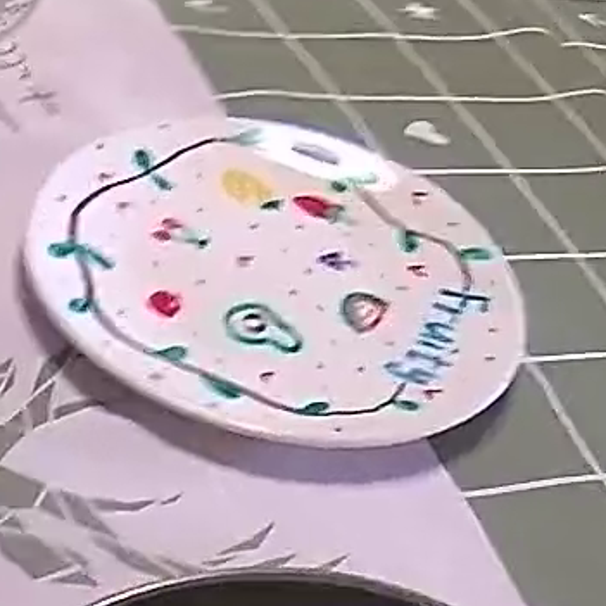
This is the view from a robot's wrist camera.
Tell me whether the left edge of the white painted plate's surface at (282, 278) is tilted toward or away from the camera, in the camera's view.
Toward the camera.
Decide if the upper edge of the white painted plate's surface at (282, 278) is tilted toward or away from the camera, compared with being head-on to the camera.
Away from the camera.
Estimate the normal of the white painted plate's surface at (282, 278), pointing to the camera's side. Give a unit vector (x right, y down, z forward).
x=0.22, y=-0.74, z=-0.64
